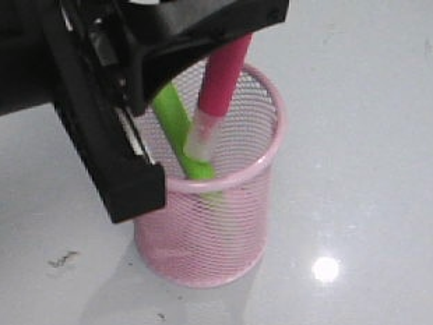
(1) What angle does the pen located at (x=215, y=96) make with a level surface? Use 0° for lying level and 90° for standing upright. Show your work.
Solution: Ends: upper (x=237, y=30); lower (x=194, y=158)
Axis, lower to upper (right, down, forward): (0.21, -0.51, -0.84)
Up: (0.00, -0.65, -0.76)
Result: 75°
